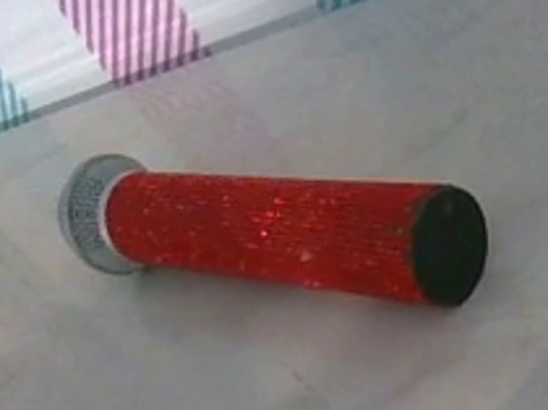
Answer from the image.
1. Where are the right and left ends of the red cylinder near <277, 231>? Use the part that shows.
<488, 247> and <58, 215>
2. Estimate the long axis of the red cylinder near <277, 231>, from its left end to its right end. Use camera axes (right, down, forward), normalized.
(0.63, 0.02, -0.77)
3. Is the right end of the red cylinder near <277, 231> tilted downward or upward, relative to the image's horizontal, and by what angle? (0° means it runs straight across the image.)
Down by 4 degrees
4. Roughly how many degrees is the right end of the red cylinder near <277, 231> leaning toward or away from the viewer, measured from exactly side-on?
Toward by 53 degrees
